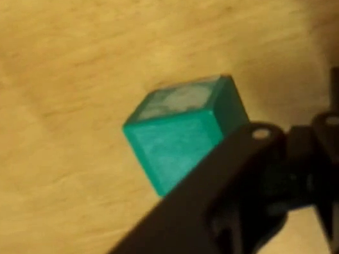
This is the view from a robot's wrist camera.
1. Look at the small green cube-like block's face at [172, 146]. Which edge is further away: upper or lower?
the lower edge
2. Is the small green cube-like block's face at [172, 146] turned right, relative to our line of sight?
nope
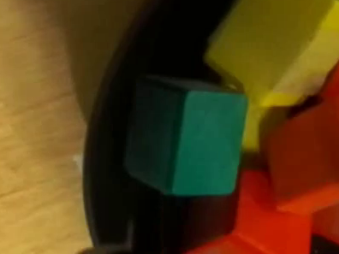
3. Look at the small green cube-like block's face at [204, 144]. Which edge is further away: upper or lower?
the lower edge
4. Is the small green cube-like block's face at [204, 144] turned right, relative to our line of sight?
yep
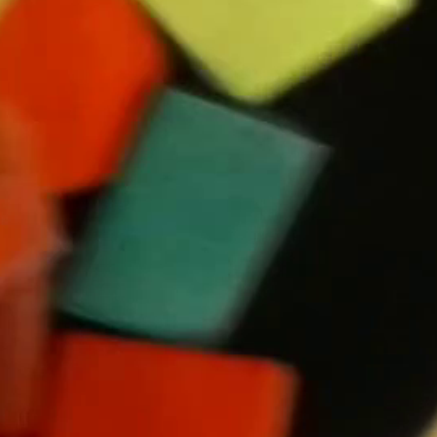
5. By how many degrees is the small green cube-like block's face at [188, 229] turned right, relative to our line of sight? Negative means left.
8
